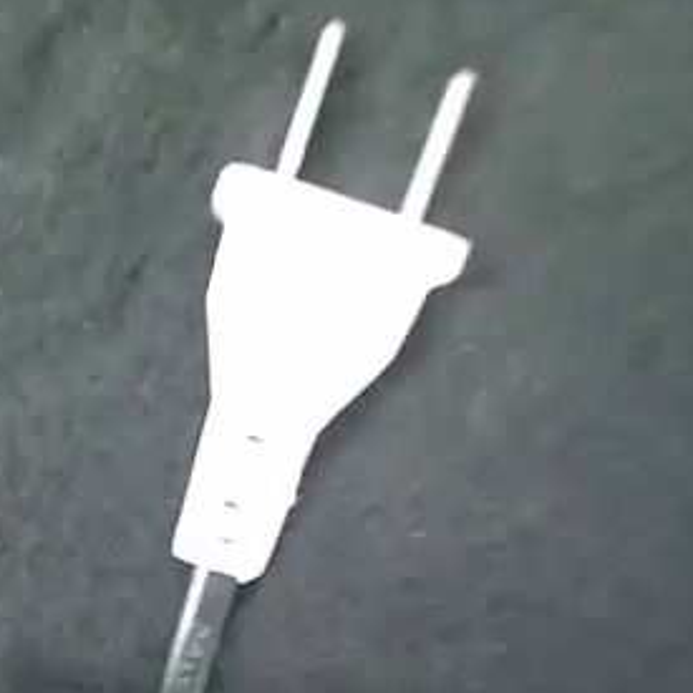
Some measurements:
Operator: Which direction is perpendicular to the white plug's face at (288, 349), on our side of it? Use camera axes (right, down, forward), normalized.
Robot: (0.26, 0.03, -0.97)
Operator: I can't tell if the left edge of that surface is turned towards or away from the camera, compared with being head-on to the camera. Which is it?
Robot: Towards
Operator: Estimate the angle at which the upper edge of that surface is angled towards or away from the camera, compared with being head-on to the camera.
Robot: Towards by 2°
